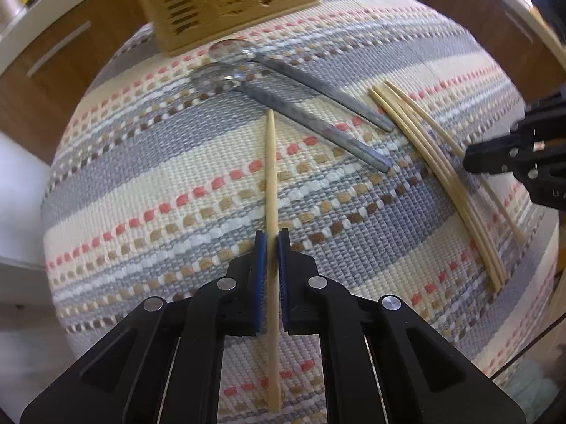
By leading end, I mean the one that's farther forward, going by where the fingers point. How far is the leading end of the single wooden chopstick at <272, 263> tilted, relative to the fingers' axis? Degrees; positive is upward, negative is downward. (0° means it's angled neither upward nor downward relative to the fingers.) 56
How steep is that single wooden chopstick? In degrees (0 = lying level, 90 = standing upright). 0 degrees
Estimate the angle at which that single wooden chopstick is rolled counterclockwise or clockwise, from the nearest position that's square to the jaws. 1 degree counterclockwise
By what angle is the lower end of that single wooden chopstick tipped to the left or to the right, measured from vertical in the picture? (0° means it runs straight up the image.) 1 degree to the right
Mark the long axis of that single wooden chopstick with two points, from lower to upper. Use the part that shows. <274, 412> and <270, 109>
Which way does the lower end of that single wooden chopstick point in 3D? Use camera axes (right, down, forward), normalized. [0.02, 0.98, -0.19]
